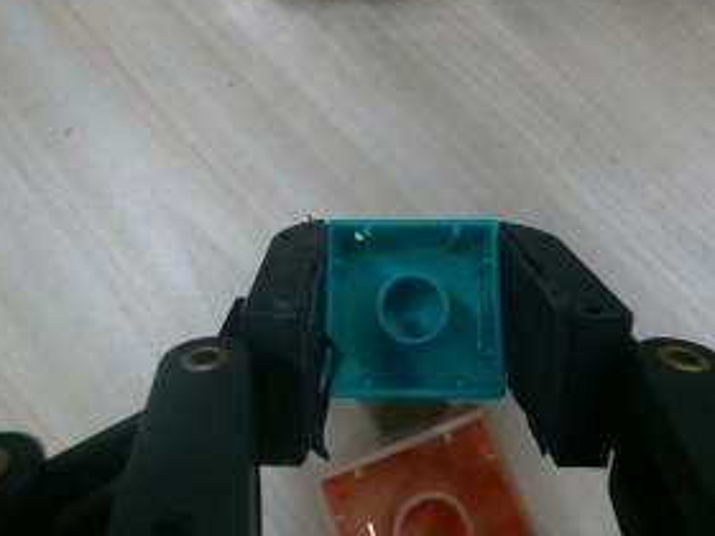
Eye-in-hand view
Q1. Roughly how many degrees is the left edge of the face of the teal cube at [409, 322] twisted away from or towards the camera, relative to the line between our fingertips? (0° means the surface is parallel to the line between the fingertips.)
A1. 1 degree away.

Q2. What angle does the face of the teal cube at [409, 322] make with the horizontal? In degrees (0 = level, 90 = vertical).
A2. 5 degrees.

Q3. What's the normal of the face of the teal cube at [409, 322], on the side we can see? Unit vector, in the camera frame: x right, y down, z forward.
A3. [-0.02, -0.22, -0.97]

